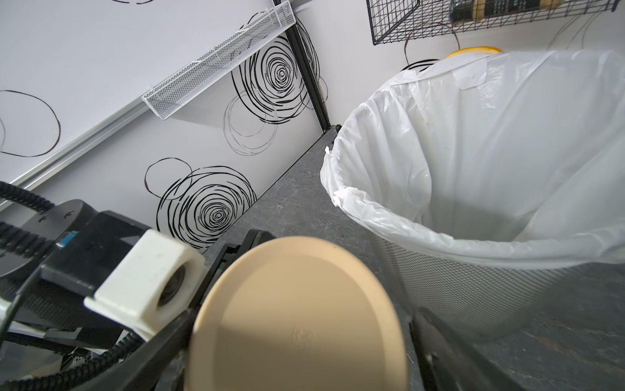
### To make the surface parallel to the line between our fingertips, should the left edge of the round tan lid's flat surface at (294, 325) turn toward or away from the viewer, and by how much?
turn it away from the viewer by 6°

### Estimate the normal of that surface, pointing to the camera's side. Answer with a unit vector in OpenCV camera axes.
x=0.14, y=-0.51, z=-0.85

